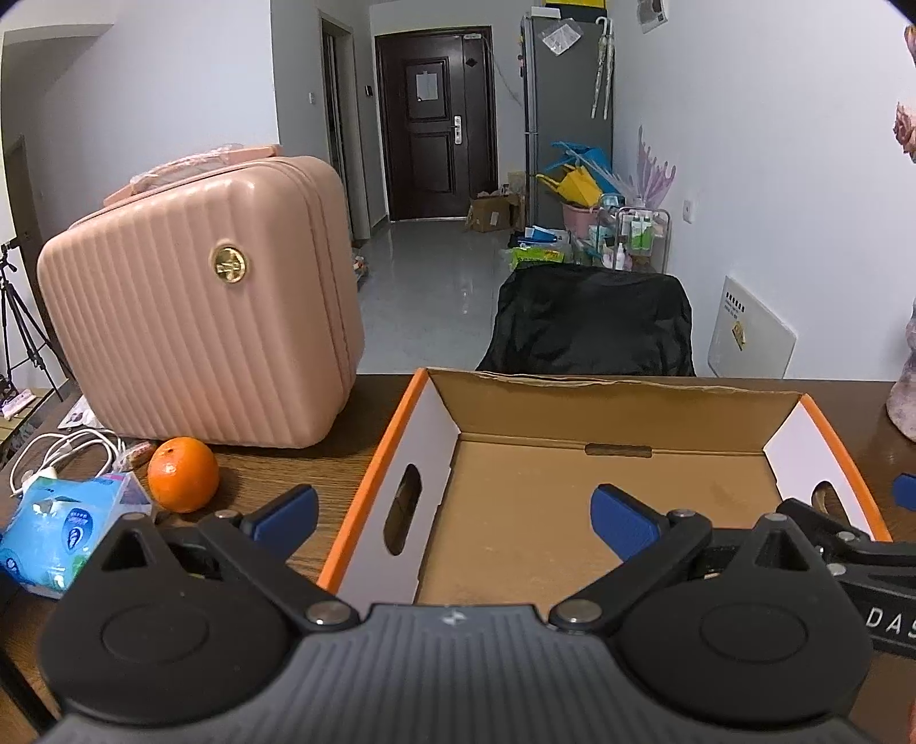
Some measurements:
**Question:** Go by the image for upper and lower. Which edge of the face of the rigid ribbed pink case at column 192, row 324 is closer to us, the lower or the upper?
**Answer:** The upper edge

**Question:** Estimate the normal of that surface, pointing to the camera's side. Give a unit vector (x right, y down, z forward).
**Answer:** (-0.04, 0.54, -0.84)

